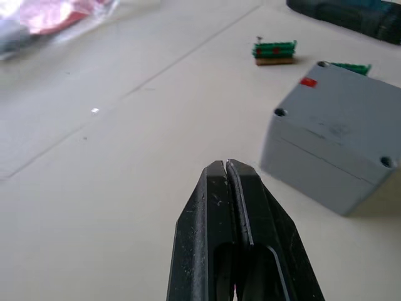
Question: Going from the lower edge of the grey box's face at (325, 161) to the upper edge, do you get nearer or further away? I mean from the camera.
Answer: Nearer.

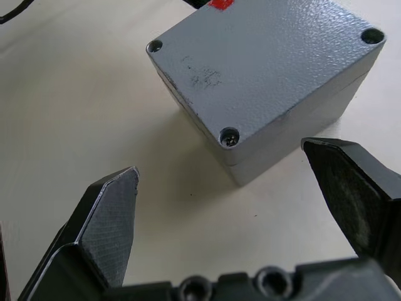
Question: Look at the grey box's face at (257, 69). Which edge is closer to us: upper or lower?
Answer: Lower.

